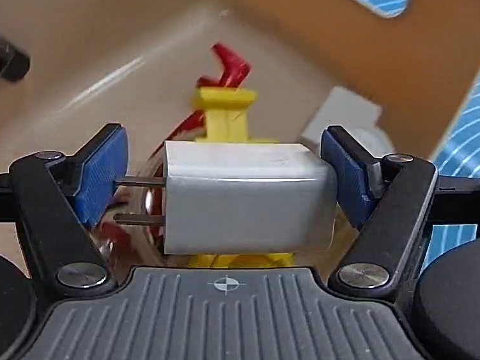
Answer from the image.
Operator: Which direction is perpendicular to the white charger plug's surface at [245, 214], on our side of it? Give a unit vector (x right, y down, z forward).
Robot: [0.11, 0.47, -0.88]
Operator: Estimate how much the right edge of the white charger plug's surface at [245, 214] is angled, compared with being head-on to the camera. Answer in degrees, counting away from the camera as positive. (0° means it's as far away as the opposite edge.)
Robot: 8
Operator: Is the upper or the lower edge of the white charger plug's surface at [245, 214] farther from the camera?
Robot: lower
